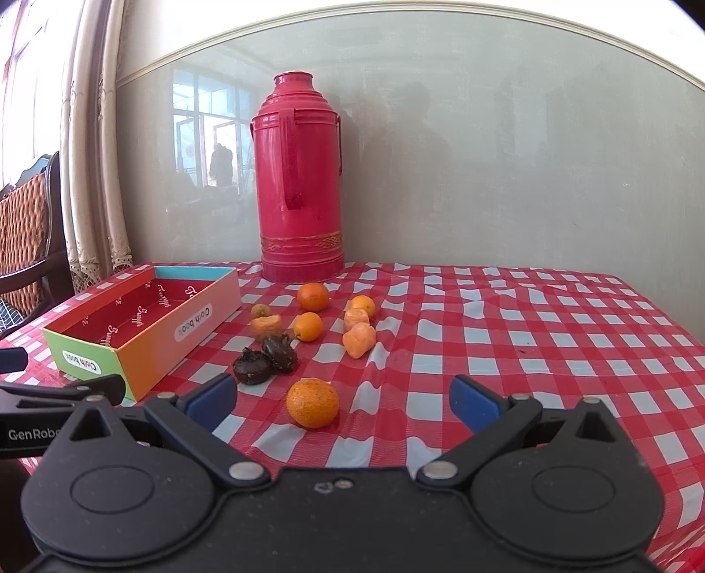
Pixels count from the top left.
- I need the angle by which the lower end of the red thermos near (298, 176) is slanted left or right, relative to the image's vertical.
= 4 degrees right
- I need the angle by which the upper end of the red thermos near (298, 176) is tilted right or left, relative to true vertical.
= 0 degrees
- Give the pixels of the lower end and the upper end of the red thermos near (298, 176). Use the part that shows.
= (307, 282) and (293, 71)
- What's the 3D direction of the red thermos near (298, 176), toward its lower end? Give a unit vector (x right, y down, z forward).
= (0.03, 0.93, 0.36)
